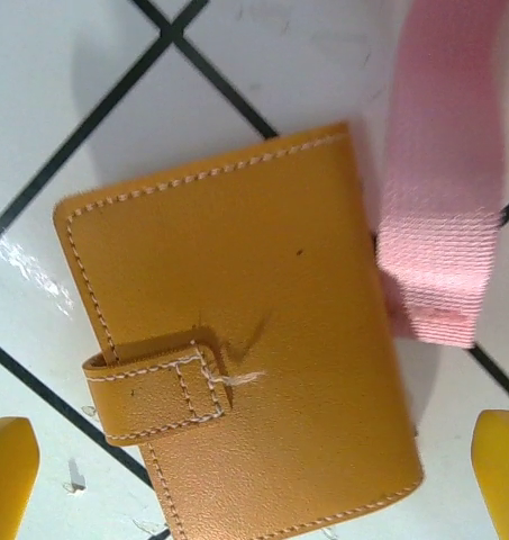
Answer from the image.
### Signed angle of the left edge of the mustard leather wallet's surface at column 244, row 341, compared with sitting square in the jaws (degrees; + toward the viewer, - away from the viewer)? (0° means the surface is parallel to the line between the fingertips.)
4

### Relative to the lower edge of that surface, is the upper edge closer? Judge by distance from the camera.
Yes.

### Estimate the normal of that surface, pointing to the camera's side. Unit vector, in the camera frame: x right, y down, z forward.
x=0.08, y=0.14, z=-0.99

